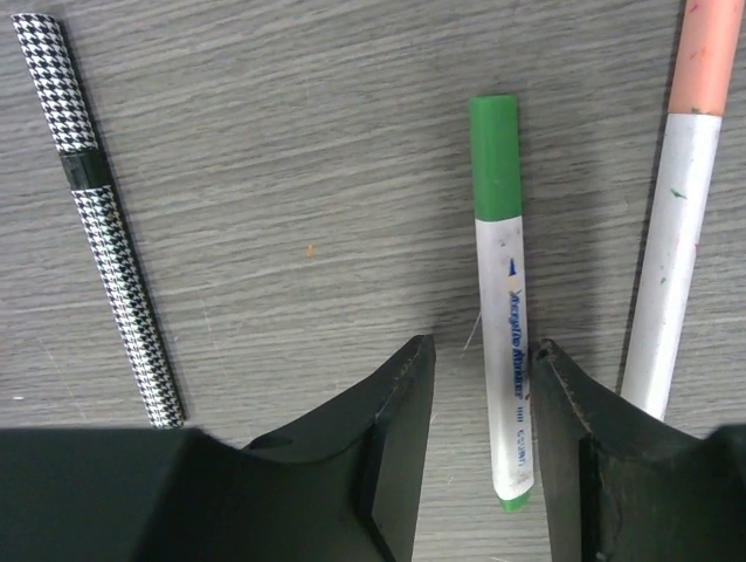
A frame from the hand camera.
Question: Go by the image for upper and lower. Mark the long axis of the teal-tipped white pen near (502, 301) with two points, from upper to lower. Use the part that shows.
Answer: (489, 96) and (514, 510)

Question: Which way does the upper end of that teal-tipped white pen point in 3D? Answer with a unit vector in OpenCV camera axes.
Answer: [-0.14, -0.94, -0.30]

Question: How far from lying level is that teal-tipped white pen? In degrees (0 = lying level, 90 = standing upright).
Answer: 1 deg

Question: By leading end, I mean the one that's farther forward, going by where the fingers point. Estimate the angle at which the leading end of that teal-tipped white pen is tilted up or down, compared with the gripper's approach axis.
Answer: 59 deg up

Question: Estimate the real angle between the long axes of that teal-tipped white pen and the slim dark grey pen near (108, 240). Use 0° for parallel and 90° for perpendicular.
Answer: 2 deg

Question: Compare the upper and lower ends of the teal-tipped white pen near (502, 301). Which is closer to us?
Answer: upper

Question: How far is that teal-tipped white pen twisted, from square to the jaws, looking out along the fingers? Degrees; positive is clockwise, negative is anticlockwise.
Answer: -4

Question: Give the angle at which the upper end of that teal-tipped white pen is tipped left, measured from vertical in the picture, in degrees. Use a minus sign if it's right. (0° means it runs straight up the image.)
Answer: 3

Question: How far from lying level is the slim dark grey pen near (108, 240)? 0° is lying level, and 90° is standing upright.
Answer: 0 deg

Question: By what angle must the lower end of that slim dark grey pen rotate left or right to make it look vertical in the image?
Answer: turn it 19 deg left

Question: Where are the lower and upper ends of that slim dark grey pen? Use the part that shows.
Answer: (171, 429) and (31, 13)

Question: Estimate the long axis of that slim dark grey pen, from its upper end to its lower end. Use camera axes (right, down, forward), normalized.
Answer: [0.16, 0.95, 0.27]

